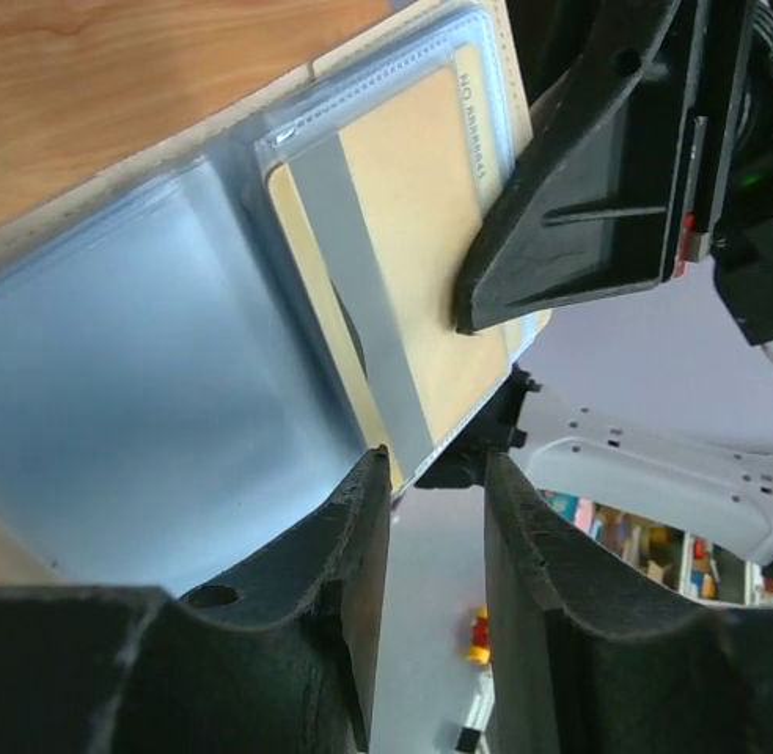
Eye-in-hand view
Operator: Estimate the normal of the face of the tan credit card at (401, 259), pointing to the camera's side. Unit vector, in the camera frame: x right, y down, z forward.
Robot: x=0.74, y=0.27, z=-0.62
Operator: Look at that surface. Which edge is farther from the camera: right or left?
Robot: The right edge
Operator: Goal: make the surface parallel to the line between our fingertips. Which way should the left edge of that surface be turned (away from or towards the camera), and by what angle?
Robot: Turn it 52° away from the camera
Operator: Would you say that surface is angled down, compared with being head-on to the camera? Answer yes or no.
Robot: Yes
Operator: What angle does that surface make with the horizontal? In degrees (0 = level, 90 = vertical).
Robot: 18°
